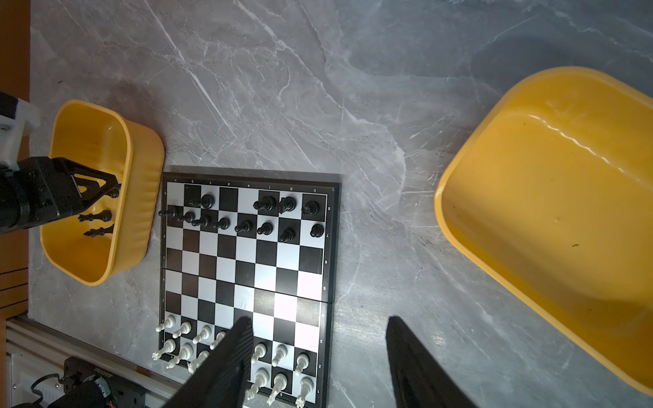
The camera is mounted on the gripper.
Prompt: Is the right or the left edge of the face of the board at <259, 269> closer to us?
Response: The right edge

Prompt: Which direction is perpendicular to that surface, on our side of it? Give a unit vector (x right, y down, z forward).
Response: (-0.24, 0.06, -0.97)

